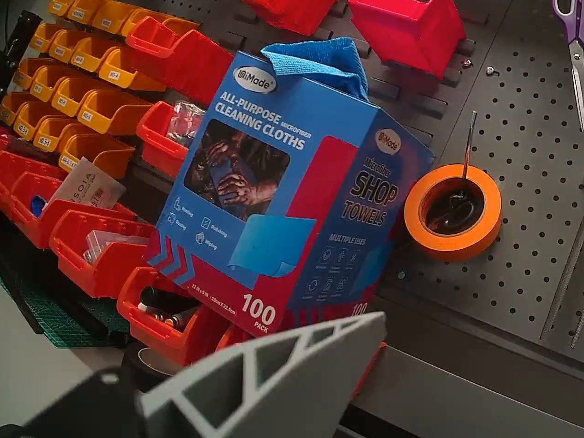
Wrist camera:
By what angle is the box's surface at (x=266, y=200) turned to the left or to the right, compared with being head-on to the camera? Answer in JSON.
{"direction": "left", "degrees": 36}
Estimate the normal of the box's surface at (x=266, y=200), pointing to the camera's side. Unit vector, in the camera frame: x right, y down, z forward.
(-0.54, -0.11, -0.83)
